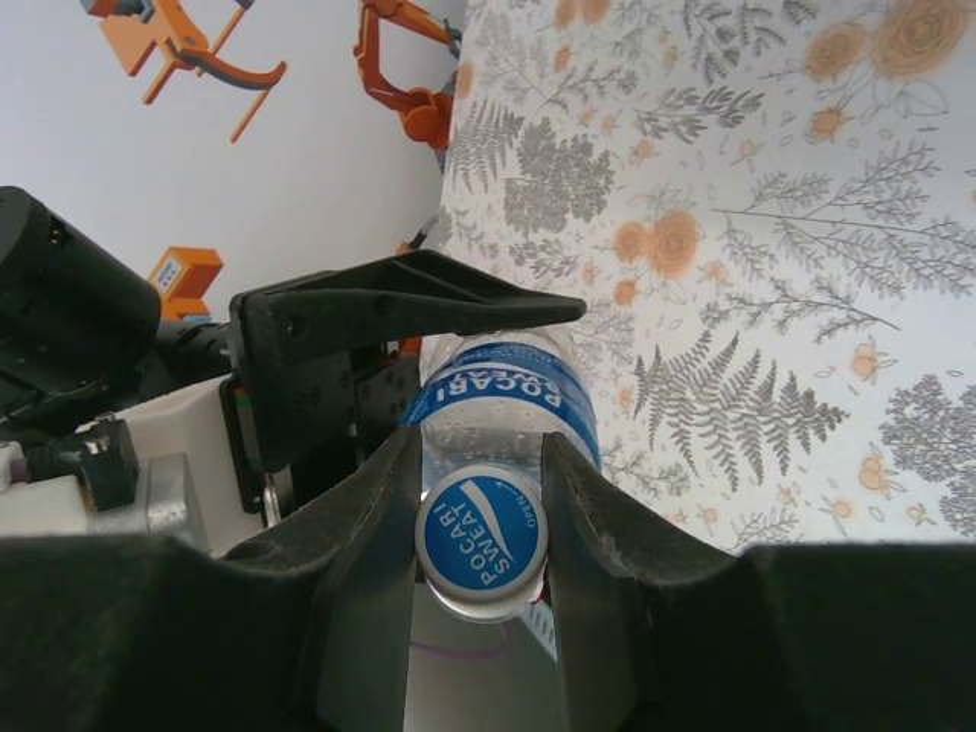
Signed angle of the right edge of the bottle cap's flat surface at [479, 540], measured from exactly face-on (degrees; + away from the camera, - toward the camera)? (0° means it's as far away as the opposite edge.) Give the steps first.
Normal (right, down, forward): [0.00, -0.20, -0.98]
Result: -1
